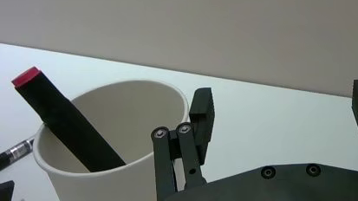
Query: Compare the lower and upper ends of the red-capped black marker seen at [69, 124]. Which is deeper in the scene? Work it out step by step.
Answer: Ends: upper [22, 73]; lower [114, 174]
Axis, lower to upper (right, down, forward): x=-0.57, y=-0.73, z=-0.38
Result: Lower.
